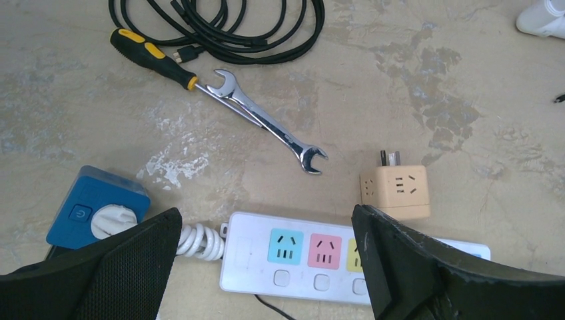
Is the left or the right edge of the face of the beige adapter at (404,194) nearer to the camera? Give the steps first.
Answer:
Normal (right, down, forward): (0.12, -0.15, -0.98)
Result: The left edge.
